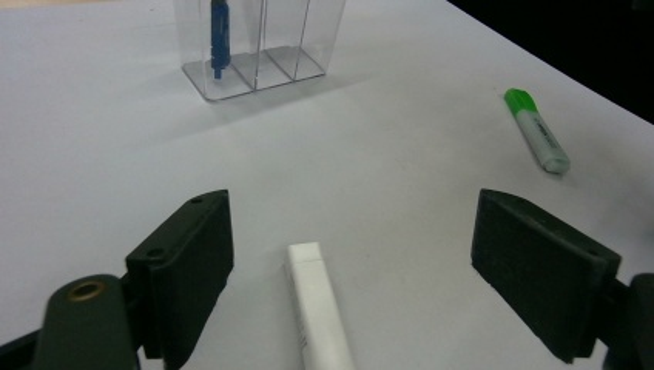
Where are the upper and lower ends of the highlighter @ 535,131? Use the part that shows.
510,88 and 560,174
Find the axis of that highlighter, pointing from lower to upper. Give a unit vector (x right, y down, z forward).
[0.02, -0.76, 0.64]
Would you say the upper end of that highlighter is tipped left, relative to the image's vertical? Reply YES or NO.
YES
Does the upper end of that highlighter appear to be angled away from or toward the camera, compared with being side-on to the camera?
Away
